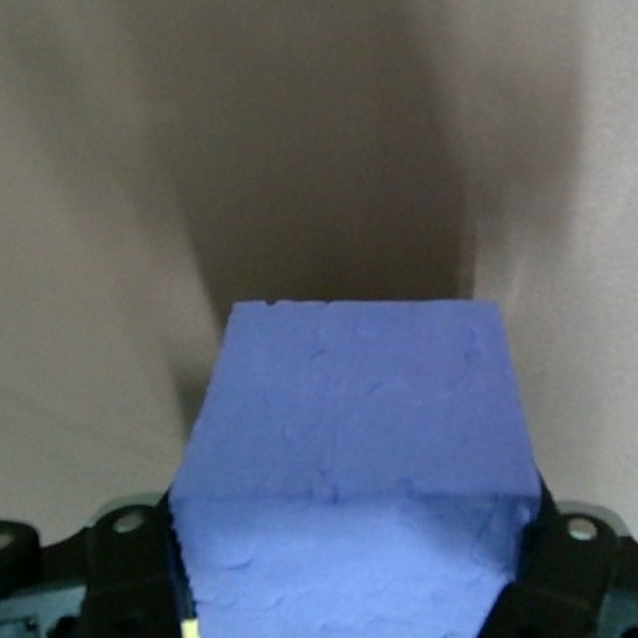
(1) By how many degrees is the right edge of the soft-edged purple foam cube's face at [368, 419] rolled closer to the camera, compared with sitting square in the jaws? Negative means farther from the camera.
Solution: -6
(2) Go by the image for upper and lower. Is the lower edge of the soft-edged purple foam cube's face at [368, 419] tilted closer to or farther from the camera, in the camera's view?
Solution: Closer.
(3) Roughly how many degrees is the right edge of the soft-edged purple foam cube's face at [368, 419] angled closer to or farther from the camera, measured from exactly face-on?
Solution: 3 degrees farther.
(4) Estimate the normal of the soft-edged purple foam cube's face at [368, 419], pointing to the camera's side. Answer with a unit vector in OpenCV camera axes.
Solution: (0.01, -0.81, -0.59)
